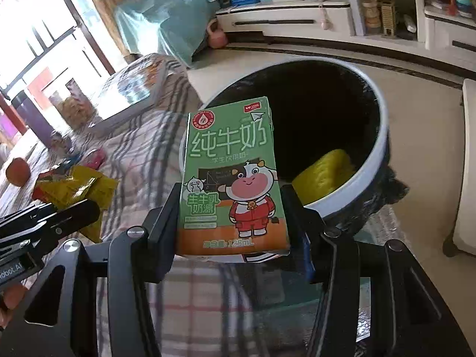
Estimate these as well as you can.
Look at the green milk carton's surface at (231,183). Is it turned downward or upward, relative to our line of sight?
up
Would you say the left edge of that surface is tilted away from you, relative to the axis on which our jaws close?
yes
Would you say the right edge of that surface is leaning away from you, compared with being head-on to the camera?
no
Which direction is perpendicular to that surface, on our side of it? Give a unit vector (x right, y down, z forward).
[-0.23, -0.44, -0.87]
